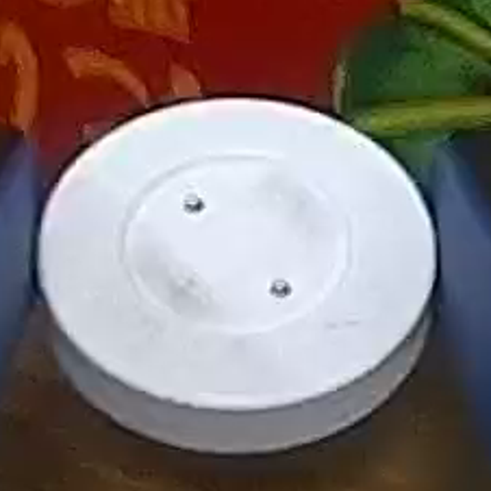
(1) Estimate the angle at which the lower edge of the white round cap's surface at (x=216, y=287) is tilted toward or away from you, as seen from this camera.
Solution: Toward by 32°.
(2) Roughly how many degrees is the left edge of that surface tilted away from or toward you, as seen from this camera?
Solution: Away by 2°.
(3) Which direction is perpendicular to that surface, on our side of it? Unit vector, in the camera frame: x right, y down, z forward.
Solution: (-0.02, -0.56, -0.83)
